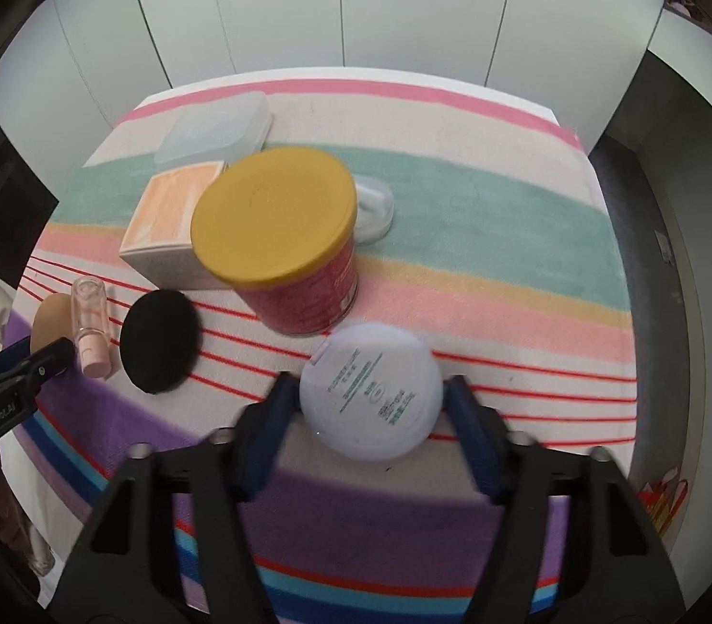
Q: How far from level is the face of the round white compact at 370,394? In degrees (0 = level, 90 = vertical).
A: 1°
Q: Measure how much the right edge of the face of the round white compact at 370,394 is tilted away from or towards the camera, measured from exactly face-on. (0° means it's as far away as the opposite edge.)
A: 1° towards
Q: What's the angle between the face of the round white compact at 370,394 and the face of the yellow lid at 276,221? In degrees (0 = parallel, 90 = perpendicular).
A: 1°
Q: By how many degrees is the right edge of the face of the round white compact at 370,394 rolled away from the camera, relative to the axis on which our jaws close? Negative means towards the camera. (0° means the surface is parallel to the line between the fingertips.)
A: -1
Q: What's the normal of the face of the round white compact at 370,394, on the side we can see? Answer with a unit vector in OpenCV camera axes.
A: [-0.06, -0.34, -0.94]
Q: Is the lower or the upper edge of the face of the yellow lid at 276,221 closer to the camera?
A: Lower
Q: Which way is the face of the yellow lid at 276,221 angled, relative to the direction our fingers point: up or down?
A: Up
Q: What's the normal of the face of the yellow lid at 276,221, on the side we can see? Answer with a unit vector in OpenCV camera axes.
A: [-0.05, -0.32, -0.95]
